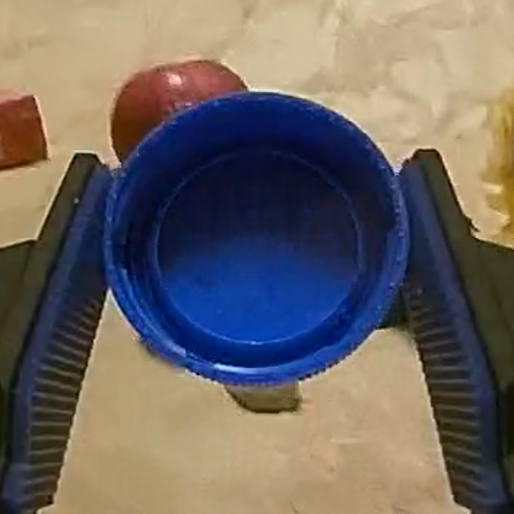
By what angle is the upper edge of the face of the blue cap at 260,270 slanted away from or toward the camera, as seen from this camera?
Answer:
8° away from the camera
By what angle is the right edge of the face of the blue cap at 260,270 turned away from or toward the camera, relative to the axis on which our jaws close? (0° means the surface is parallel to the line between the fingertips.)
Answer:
3° toward the camera
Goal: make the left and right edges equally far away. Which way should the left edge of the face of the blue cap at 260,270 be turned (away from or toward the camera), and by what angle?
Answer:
Turn it 3° toward the camera
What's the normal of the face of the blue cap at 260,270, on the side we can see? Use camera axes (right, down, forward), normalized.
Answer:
(-0.05, -0.16, -0.99)
